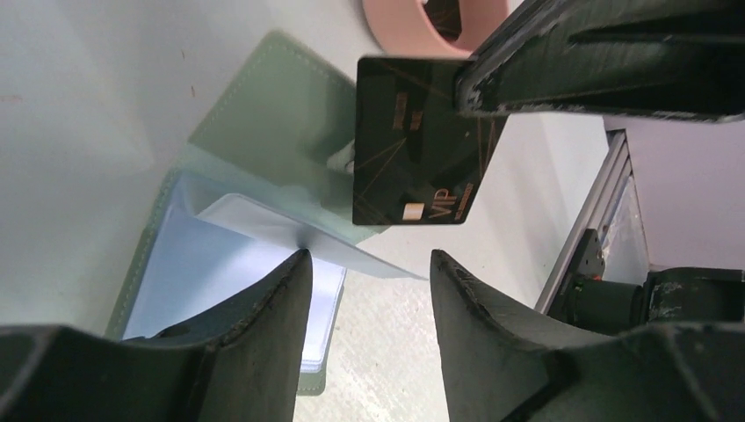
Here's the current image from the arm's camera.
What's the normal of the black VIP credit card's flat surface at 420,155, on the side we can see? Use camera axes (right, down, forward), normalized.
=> x=0.07, y=0.76, z=-0.65
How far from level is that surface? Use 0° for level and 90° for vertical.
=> 58°
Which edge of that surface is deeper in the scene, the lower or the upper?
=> Lower
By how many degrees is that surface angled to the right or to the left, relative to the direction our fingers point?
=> Right by 4°
